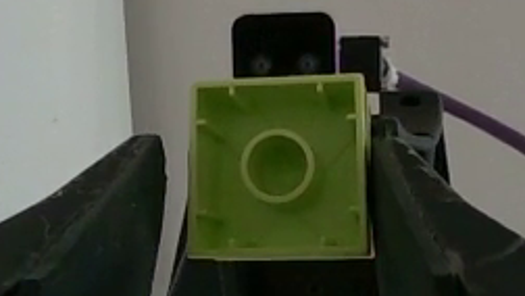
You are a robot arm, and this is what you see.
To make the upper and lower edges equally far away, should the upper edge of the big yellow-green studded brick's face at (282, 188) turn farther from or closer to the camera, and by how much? turn it 1° closer to the camera
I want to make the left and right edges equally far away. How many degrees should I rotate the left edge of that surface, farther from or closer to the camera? turn it 10° closer to the camera
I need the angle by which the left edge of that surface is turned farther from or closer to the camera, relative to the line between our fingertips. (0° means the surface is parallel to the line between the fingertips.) 8° farther from the camera
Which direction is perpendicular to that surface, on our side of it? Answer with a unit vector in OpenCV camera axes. x=-0.19, y=-0.06, z=-0.98
